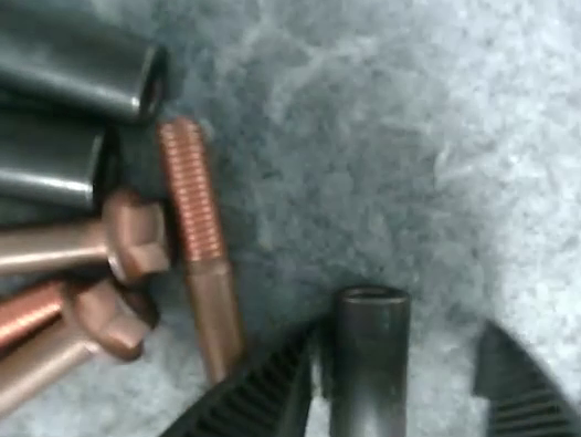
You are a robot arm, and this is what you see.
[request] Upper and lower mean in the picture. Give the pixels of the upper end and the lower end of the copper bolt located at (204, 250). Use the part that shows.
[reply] (176, 118) and (232, 378)
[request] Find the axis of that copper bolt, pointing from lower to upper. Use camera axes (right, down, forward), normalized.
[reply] [-0.18, -0.98, -0.08]
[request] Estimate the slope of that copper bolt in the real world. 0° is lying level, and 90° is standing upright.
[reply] 0 degrees
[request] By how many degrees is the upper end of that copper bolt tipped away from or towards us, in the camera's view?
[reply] 7 degrees towards
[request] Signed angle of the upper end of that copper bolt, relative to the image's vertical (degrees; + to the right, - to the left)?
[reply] -12
